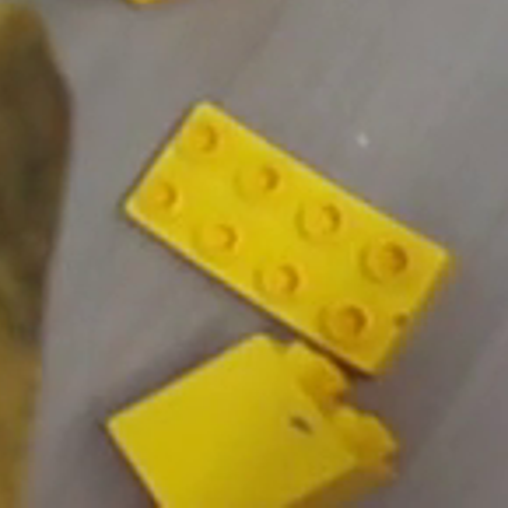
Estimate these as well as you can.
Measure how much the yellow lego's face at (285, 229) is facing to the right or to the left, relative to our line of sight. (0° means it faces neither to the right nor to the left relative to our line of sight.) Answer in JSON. {"direction": "left", "degrees": 16}
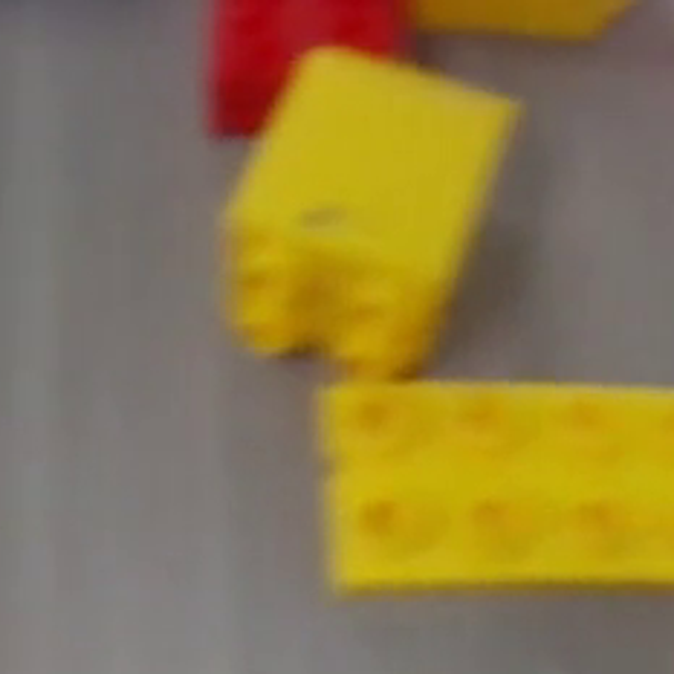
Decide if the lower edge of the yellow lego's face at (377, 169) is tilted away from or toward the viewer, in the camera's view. toward
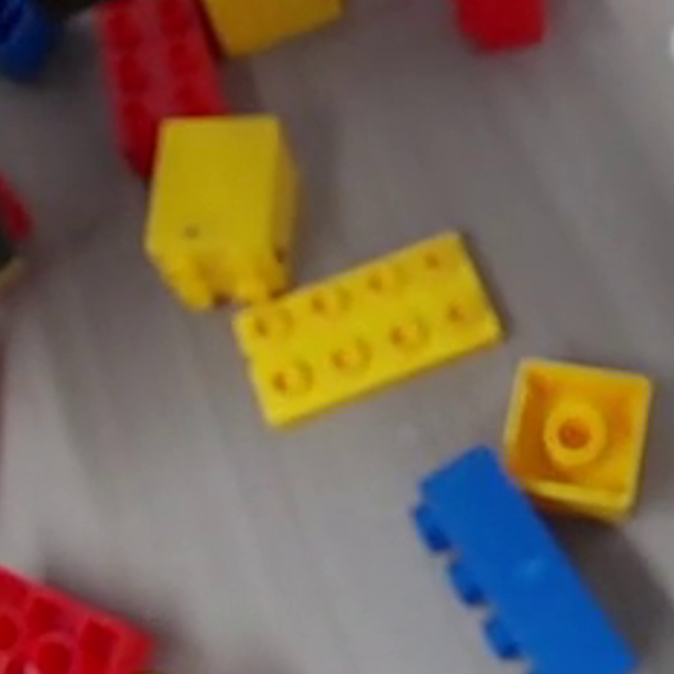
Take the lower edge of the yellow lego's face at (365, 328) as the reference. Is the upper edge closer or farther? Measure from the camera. farther
